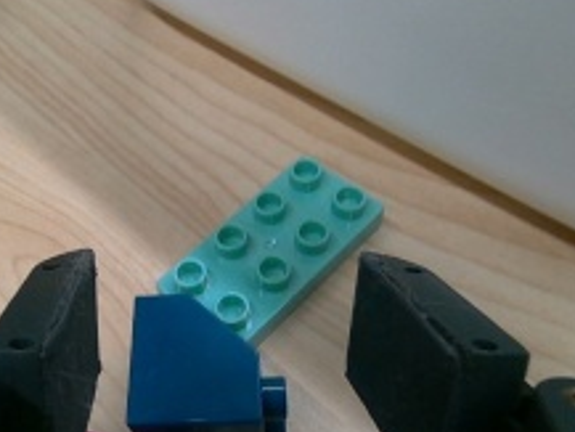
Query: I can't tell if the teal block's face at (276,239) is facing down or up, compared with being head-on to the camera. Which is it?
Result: up
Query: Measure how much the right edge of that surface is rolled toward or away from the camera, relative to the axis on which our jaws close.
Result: 5 degrees toward
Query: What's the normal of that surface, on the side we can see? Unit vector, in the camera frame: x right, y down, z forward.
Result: x=0.08, y=-0.59, z=-0.80
